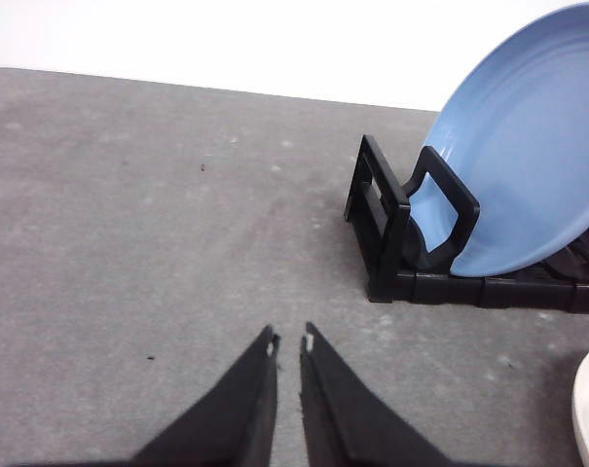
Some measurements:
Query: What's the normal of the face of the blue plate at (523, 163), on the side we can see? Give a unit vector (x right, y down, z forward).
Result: [-0.90, -0.35, -0.27]
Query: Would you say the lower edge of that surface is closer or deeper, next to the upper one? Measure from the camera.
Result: Closer.
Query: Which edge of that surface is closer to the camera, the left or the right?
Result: Right.
